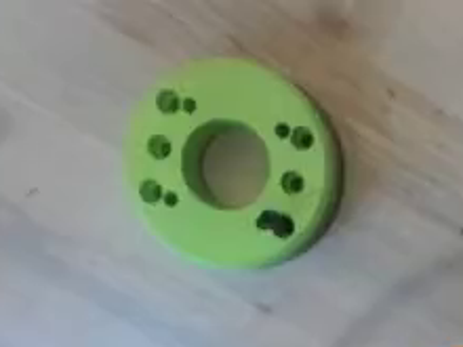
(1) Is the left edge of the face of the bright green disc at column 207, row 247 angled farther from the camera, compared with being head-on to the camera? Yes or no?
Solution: yes
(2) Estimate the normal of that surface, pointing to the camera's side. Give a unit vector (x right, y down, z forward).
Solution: (-0.34, -0.09, -0.94)
